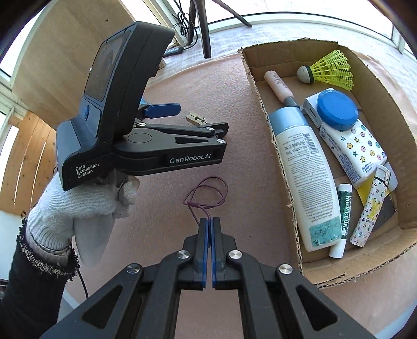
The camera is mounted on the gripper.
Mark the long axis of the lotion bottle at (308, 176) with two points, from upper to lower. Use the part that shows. (282, 107) and (322, 248)
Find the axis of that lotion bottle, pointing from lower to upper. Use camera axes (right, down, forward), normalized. (-0.13, -0.92, 0.37)
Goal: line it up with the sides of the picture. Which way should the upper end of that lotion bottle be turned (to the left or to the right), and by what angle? turn it right by 16°
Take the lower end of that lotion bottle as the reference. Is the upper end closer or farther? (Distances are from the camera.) farther
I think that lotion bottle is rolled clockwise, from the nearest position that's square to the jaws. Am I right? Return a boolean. false
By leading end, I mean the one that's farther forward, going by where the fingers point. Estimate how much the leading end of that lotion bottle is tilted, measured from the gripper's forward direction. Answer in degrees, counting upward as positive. 57
